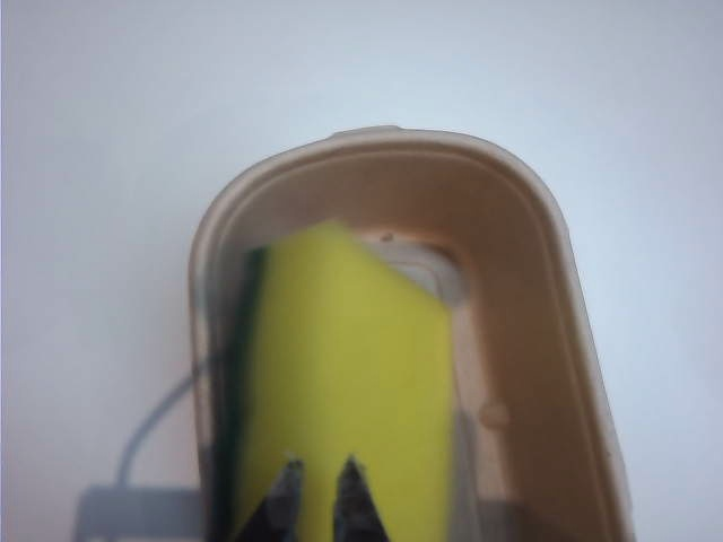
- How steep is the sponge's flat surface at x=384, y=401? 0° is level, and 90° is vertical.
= 47°
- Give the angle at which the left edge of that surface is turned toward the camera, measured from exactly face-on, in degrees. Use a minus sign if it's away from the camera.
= 50
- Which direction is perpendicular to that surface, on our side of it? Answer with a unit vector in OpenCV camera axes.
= x=0.73, y=-0.13, z=-0.67
